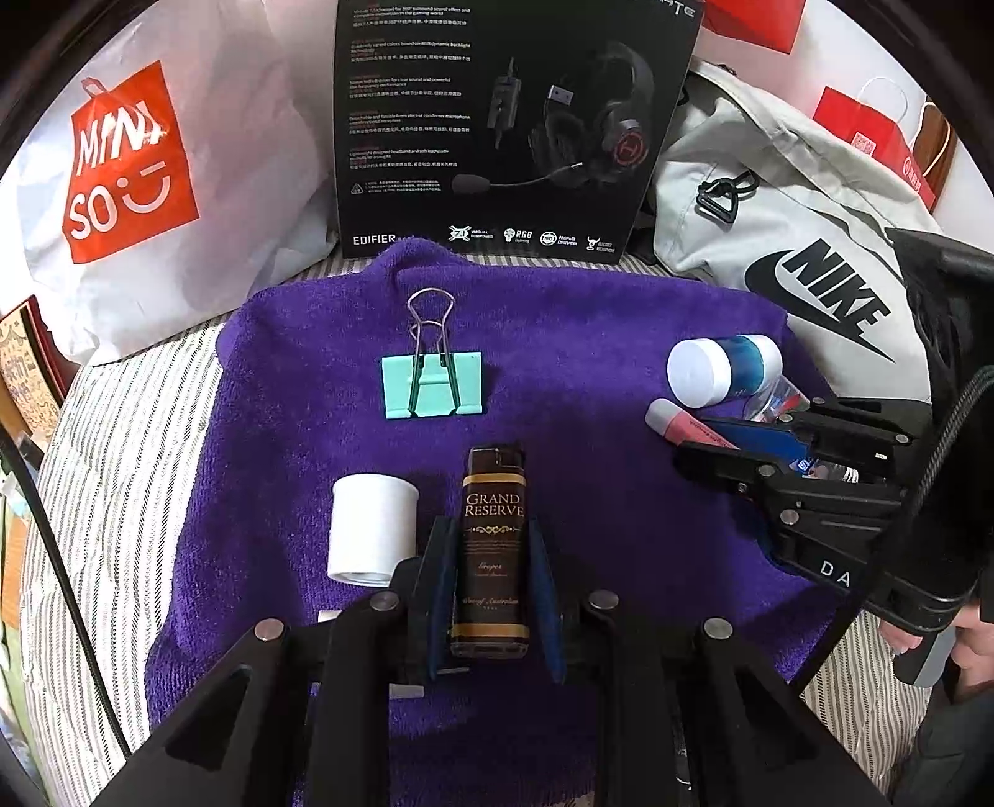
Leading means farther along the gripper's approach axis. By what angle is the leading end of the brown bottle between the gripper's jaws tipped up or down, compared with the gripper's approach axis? Up by 40 deg.
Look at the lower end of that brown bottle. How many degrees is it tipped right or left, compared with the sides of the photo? Left by 2 deg.
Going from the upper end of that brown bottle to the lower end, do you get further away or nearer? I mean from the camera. Nearer.
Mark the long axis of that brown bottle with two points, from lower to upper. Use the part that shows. (487,658) and (495,445)
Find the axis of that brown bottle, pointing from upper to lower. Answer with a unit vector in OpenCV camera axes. [-0.03, 0.78, -0.63]
